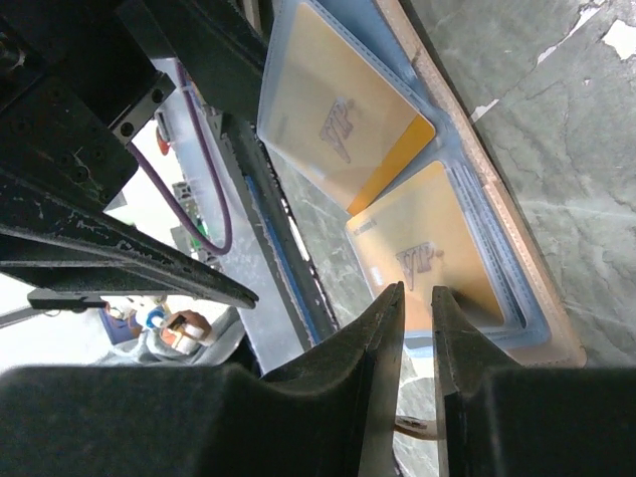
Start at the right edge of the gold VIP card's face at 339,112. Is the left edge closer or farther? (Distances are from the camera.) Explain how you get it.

Normal (right, down, forward): (-0.64, 0.67, -0.37)
Result: farther

